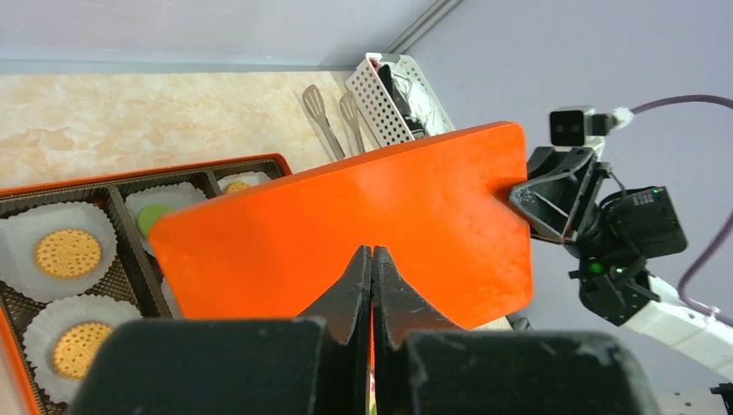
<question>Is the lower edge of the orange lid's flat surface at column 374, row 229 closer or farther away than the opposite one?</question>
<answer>farther away</answer>
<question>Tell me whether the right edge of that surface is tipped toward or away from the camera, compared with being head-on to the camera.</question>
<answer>away</answer>
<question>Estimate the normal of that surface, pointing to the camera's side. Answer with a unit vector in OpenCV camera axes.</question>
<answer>[0.31, 0.26, -0.92]</answer>
